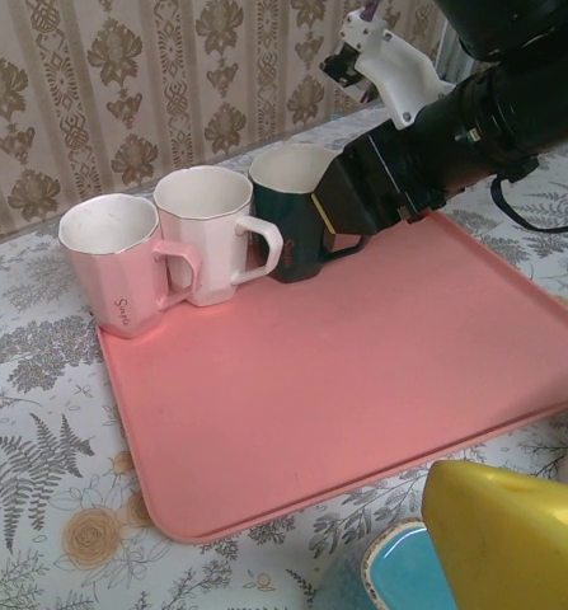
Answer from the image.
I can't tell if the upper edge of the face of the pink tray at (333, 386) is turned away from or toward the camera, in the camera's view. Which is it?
away from the camera
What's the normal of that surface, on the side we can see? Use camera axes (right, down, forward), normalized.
(0.05, -0.71, -0.70)
